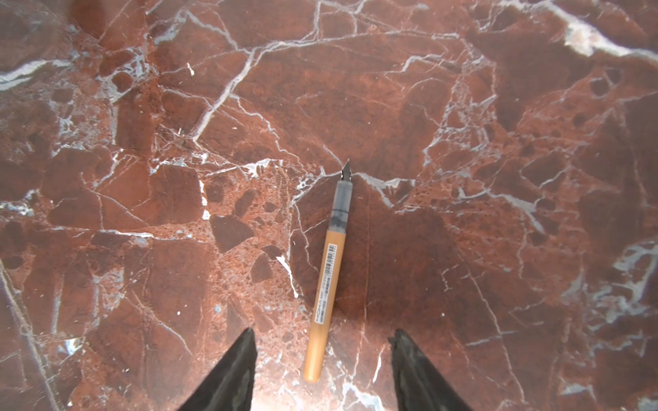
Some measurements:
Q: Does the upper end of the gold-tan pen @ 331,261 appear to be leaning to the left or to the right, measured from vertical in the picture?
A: right
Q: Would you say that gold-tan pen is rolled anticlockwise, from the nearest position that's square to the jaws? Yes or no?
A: no
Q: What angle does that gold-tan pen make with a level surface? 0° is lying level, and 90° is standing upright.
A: 1°
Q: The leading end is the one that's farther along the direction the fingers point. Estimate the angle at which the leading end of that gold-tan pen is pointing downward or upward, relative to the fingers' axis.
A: up by 53°
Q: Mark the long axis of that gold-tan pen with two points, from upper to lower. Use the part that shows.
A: 348,160 and 310,382
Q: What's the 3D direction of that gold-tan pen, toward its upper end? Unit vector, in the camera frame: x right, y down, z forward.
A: (0.19, -0.96, 0.19)
